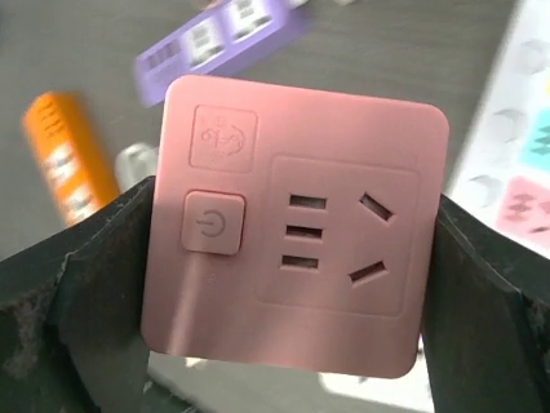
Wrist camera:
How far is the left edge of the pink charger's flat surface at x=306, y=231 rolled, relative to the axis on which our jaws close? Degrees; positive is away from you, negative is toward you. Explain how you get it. Normal (right, down, forward): [-0.06, 0.20, -0.98]
Line between the fingertips: [1.00, 0.01, -0.05]
Result: 1
